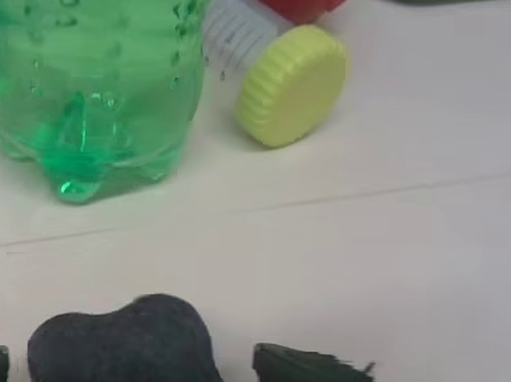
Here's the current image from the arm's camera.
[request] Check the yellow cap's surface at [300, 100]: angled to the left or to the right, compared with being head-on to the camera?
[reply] To the right
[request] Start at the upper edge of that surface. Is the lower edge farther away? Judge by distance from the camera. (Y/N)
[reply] Y
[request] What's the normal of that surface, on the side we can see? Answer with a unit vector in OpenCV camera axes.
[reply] [0.61, 0.56, -0.56]
